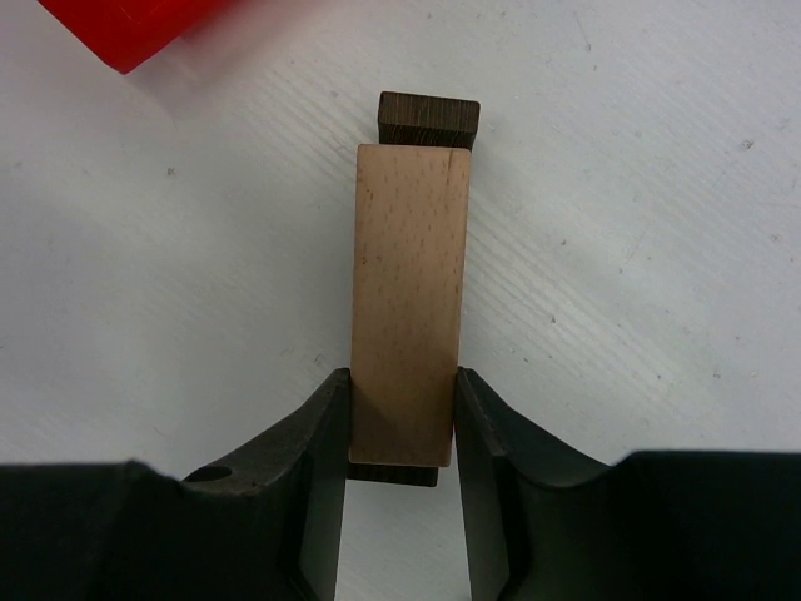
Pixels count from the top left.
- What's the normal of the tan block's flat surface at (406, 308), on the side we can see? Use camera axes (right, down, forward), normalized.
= (-0.01, 0.10, -0.99)
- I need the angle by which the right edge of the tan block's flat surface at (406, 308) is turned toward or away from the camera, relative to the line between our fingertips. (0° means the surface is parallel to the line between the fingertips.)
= Away from the camera by 1°
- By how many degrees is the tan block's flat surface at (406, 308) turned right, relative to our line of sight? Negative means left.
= 0
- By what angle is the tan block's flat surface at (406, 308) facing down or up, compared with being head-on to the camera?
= Down by 7°
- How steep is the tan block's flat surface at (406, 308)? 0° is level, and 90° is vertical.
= 3°
